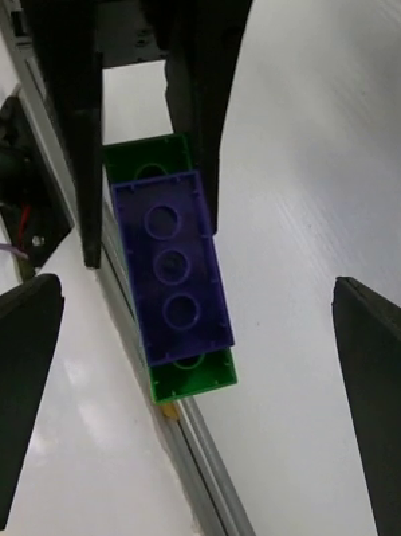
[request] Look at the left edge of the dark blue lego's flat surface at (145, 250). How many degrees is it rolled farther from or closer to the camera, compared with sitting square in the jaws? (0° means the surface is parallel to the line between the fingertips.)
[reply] Closer to the camera by 10°
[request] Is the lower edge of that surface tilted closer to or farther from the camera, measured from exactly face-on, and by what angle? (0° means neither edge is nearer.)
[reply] 0°
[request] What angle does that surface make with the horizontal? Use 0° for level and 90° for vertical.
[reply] 51°
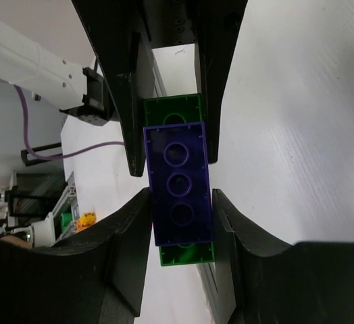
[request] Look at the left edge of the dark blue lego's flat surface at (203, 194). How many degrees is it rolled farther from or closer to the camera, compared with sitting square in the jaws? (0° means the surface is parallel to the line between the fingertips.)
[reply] Closer to the camera by 1°
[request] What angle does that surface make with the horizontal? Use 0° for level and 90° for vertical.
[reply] 51°
